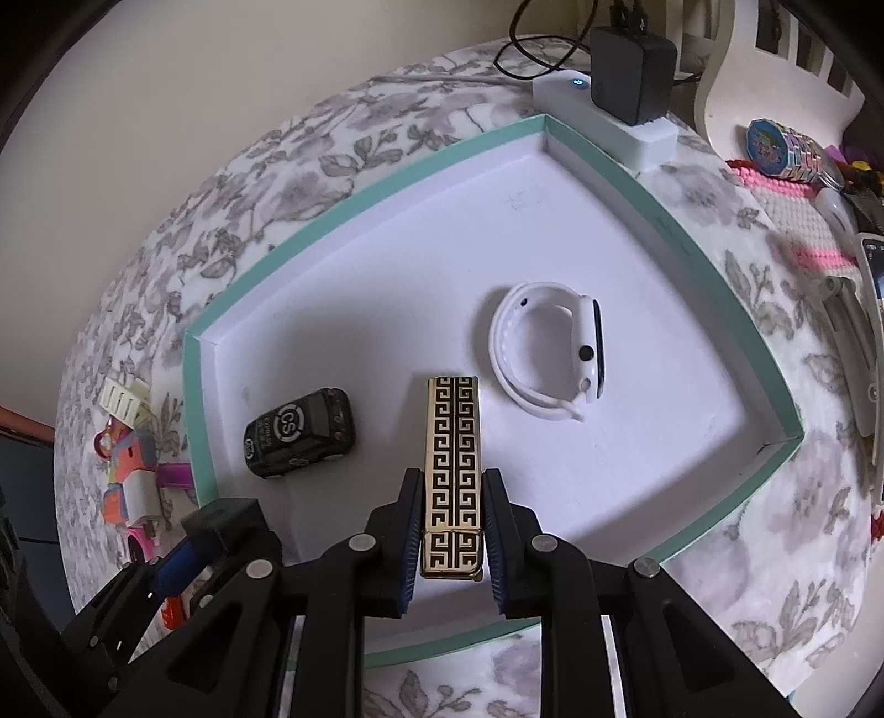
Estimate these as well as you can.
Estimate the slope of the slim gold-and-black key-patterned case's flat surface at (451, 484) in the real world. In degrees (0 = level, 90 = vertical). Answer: 22°
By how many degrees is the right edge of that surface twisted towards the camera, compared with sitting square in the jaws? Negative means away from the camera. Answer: 2
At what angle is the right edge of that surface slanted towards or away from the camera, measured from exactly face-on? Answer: Towards by 1°
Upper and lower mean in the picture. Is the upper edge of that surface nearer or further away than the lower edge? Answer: Further away
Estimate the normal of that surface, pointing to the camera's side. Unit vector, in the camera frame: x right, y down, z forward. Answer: (-0.04, -0.60, -0.80)
